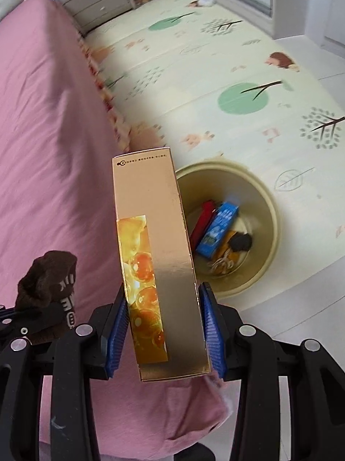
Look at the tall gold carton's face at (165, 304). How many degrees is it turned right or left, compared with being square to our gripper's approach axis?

1 degree left

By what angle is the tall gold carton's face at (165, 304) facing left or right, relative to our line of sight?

0 degrees

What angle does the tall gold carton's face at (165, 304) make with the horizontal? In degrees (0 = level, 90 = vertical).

19 degrees

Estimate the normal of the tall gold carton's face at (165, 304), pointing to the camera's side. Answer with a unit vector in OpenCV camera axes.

x=0.03, y=-0.28, z=-0.96

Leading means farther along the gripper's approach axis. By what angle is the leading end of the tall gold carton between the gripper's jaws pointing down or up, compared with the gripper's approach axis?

62 degrees up

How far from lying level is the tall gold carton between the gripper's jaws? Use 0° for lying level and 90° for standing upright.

6 degrees

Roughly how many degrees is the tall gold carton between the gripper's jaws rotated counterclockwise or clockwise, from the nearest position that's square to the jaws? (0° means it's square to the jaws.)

9 degrees counterclockwise

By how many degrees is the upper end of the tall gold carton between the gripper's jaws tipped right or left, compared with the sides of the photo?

8 degrees left

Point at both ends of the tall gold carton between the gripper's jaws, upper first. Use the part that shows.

(142, 149) and (175, 380)

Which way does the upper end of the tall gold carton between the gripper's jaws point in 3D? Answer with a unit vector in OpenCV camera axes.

x=-0.15, y=-0.96, z=0.23

